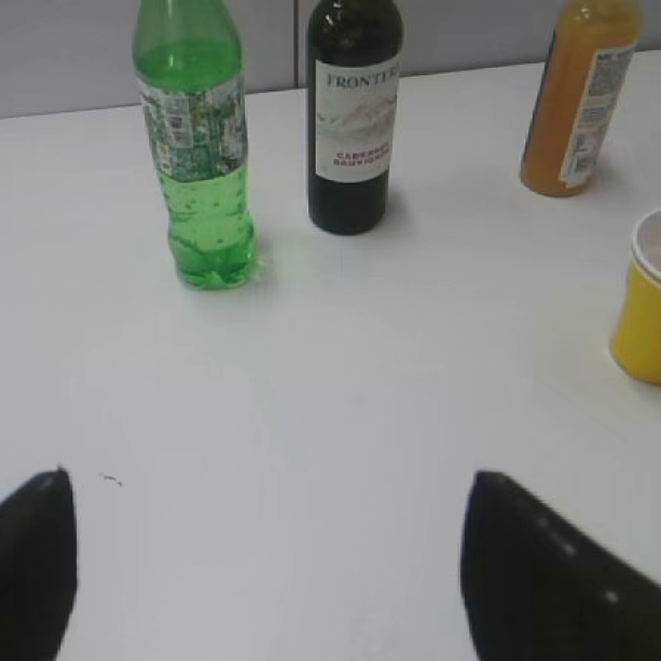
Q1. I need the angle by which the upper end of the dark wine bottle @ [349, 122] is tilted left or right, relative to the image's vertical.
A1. right by 2 degrees

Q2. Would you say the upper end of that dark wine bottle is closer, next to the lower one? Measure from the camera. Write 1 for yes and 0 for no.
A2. 1

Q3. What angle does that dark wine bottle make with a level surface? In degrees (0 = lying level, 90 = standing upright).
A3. 85 degrees

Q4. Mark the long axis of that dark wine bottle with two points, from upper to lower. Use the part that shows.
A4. [353, 0] and [346, 233]

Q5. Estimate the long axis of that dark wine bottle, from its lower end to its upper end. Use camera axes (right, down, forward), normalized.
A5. (0.00, -0.63, -0.78)

